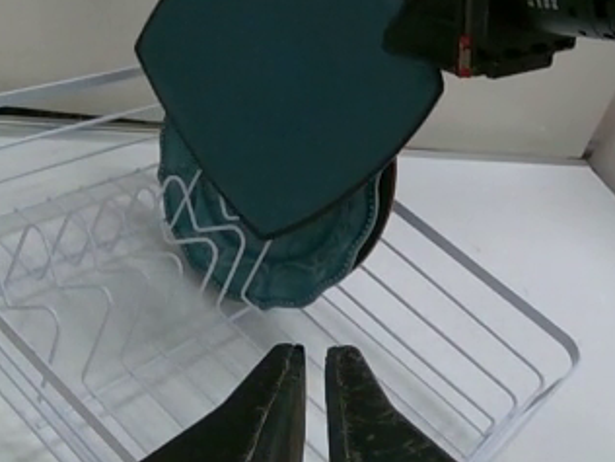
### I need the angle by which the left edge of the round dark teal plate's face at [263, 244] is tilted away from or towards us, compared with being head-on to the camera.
40 degrees away.

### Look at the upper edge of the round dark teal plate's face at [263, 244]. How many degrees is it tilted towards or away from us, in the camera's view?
8 degrees towards.

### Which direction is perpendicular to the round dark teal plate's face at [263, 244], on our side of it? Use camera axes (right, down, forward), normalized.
(-0.60, 0.09, -0.80)

